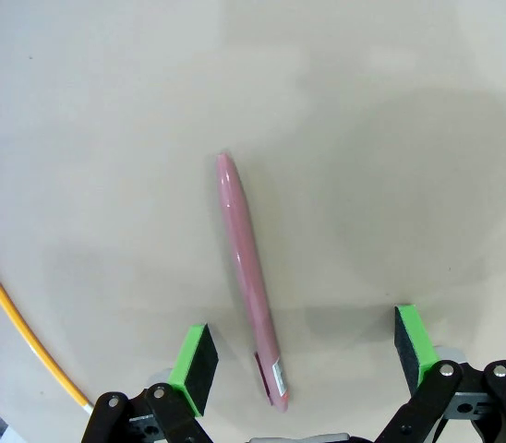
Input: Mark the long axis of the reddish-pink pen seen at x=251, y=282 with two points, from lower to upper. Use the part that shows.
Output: x=283, y=411 and x=224, y=153
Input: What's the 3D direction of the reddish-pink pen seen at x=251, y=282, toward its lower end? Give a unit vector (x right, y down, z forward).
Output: [0.17, 0.92, 0.36]
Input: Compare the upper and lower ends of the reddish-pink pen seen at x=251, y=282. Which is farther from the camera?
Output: lower
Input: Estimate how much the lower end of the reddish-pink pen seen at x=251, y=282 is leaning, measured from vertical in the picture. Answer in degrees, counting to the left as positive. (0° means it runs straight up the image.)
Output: -13
